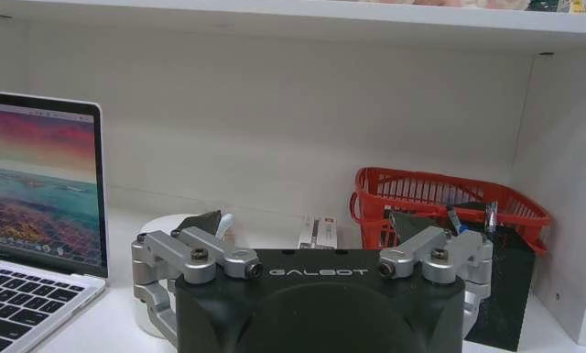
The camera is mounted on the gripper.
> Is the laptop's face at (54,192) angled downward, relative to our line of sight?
Yes
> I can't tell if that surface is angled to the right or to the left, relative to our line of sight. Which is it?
To the left
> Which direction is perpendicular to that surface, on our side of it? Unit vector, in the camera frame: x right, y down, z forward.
[-0.19, 0.32, -0.93]
